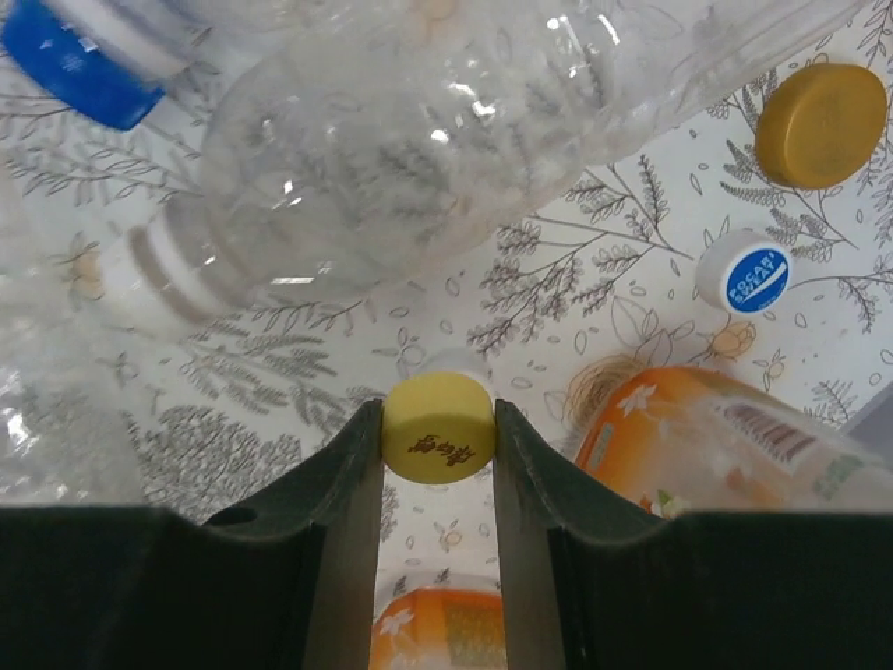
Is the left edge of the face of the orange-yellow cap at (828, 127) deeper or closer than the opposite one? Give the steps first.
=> Normal (right, down, forward): [0.15, 0.41, -0.90]
Result: Closer.
